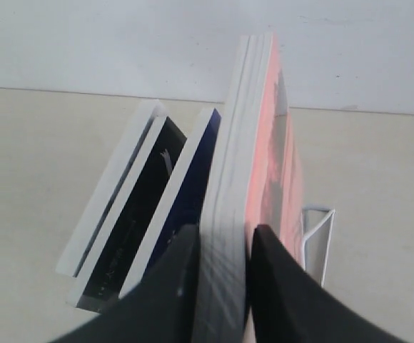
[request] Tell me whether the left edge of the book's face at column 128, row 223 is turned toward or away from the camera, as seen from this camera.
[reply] Toward.
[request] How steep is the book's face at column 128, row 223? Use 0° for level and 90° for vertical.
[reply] 85°.
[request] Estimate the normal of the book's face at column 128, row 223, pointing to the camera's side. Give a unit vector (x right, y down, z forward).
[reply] [0.84, 0.11, -0.54]
